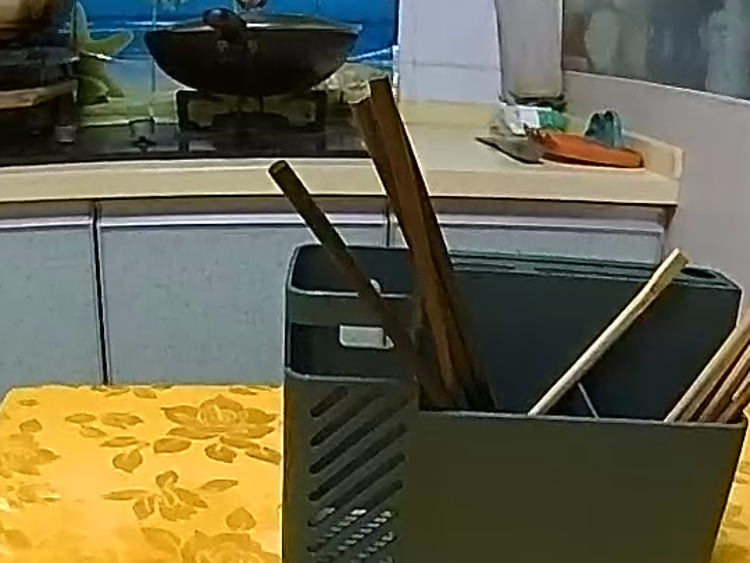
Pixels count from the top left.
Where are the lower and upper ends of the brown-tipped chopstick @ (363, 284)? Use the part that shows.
(450, 407) and (273, 163)
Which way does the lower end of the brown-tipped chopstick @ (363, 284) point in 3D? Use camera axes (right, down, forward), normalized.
(0.49, 0.69, 0.53)
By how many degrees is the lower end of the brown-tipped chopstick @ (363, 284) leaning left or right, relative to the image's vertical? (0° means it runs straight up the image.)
Right by 36 degrees.
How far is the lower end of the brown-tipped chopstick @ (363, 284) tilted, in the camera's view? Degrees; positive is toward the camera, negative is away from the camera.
-33
